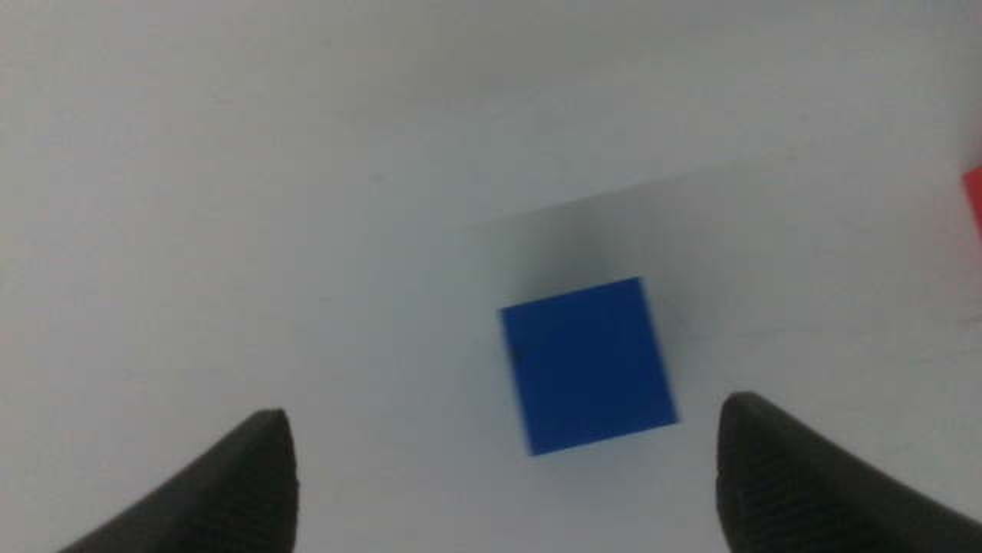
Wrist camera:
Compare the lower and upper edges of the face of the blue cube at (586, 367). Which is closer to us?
The lower edge.

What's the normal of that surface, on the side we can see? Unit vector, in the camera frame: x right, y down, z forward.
(-0.07, -0.30, -0.95)

